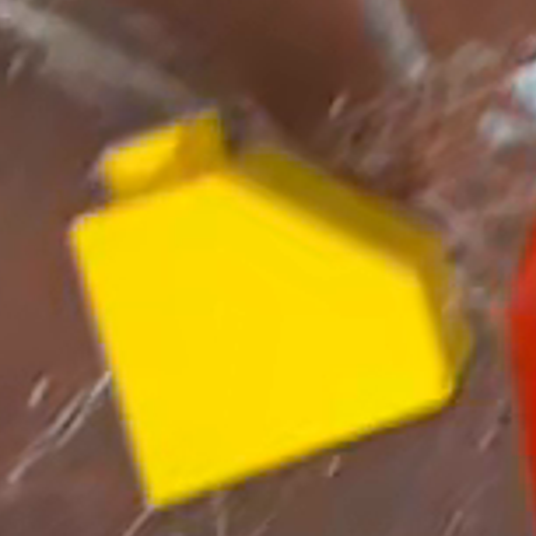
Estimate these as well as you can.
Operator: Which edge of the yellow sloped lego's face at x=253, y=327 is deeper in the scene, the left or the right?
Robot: left
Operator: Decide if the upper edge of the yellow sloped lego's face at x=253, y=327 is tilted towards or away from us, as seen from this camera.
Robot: towards
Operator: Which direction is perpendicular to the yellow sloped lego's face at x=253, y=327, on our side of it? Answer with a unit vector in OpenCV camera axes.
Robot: (-0.14, 0.15, -0.98)
